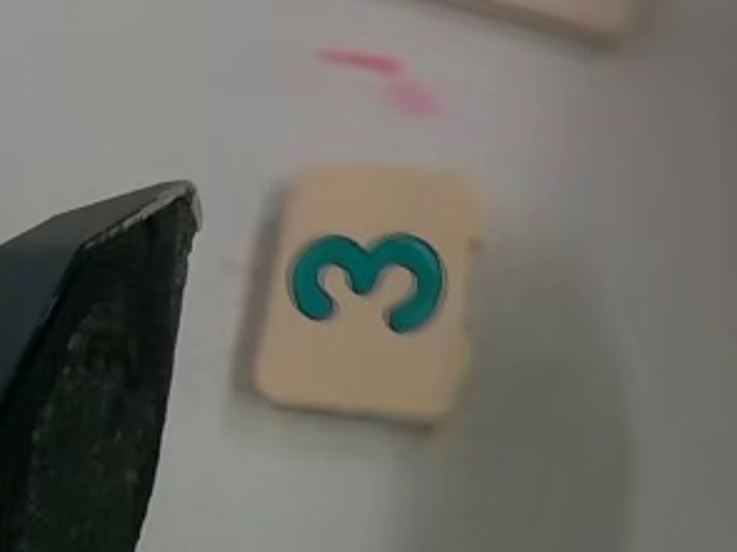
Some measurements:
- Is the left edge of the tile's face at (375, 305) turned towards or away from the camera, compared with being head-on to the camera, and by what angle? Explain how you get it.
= Normal (right, down, forward): x=-0.02, y=-0.45, z=-0.89
Result: away from the camera by 1 degree
